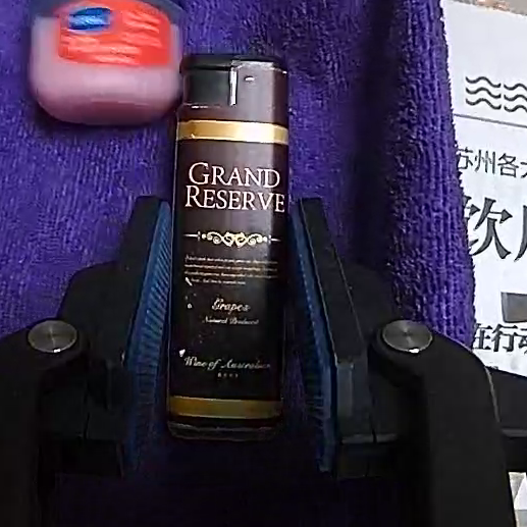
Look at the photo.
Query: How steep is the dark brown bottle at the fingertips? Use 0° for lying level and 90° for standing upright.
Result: 8°
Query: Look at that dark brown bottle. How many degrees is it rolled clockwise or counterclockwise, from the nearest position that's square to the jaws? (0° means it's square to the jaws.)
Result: 2° CW
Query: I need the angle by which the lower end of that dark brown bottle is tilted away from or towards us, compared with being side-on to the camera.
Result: 4° towards
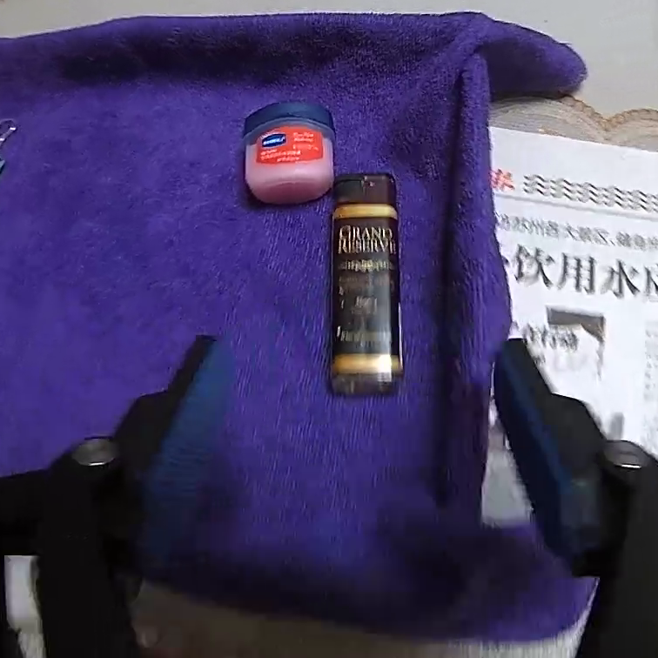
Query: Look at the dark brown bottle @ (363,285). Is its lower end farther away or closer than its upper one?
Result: Closer
